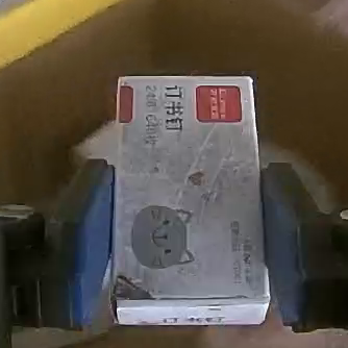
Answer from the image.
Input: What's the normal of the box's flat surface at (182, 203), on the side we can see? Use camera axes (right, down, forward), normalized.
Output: x=0.02, y=-0.47, z=-0.88
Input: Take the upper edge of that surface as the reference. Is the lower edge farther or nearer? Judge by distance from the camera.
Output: Nearer
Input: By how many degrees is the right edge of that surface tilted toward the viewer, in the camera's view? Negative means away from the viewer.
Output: -2
